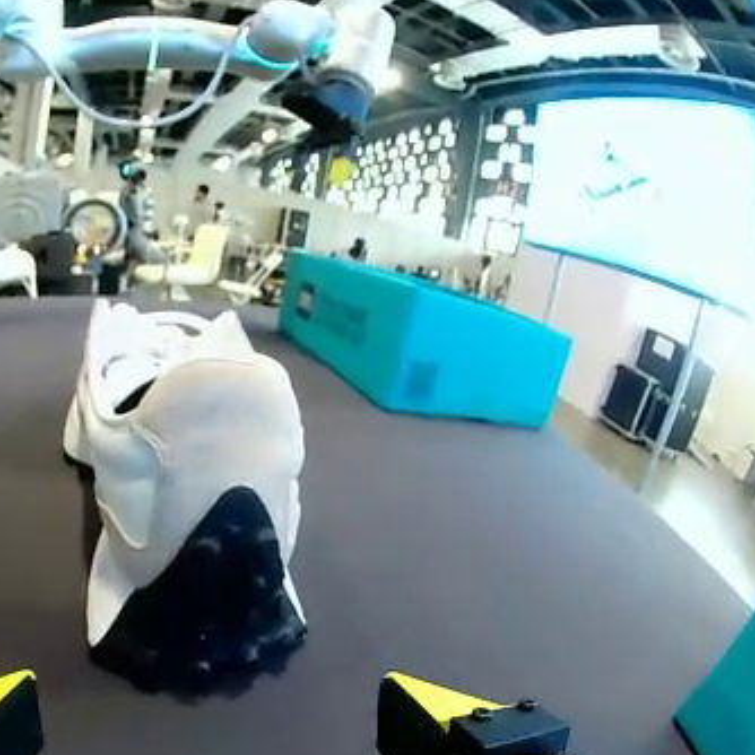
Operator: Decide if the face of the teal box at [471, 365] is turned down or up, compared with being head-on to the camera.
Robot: down
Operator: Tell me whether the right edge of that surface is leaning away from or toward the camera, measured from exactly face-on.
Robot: away
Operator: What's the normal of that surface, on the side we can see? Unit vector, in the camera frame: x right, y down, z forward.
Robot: x=0.49, y=0.34, z=-0.80
